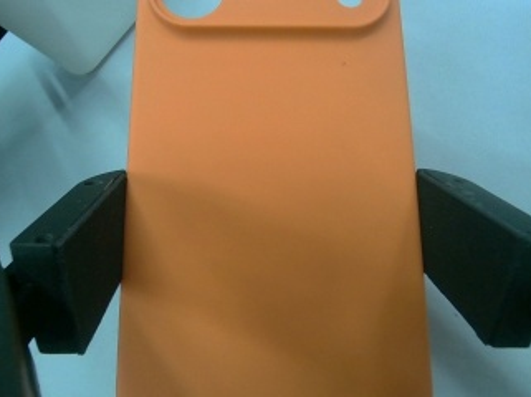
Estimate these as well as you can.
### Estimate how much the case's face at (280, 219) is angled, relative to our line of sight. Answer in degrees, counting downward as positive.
-4

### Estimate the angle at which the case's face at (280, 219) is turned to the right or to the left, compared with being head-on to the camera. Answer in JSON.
{"direction": "right", "degrees": 7}

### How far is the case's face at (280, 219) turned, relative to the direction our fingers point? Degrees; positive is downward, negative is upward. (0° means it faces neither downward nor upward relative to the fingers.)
-25

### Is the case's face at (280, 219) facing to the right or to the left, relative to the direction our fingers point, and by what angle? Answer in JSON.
{"direction": "right", "degrees": 1}

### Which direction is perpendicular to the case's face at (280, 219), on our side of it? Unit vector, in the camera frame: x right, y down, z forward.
(0.09, -0.12, -0.99)

